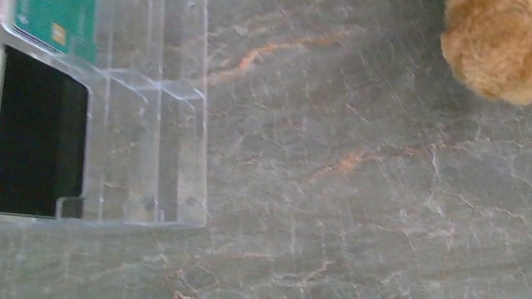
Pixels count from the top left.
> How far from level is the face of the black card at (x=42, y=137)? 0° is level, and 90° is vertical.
77°
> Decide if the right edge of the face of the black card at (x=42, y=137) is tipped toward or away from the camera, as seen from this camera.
away
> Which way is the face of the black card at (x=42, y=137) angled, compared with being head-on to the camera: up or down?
up
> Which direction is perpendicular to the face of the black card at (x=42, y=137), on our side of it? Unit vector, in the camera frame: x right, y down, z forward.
(0.91, -0.17, -0.37)
